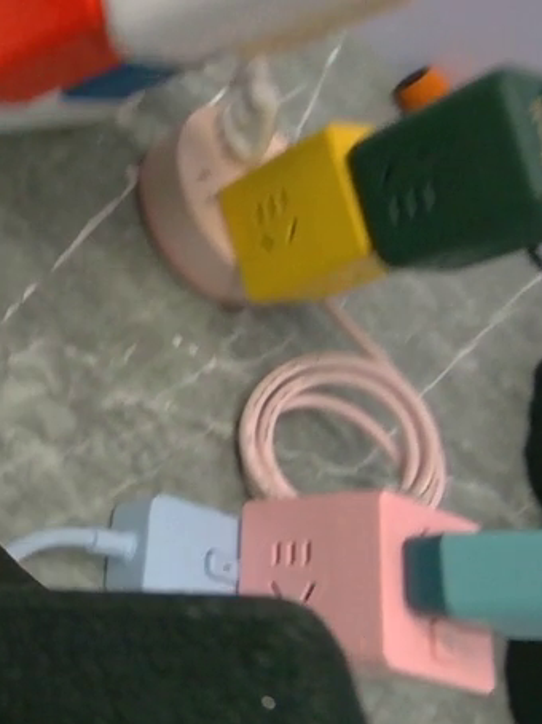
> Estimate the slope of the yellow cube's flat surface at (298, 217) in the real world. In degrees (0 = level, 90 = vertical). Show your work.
Normal (right, down, forward): (-0.58, 0.09, -0.81)
Up: (0.76, -0.29, -0.59)
Result: 89 deg
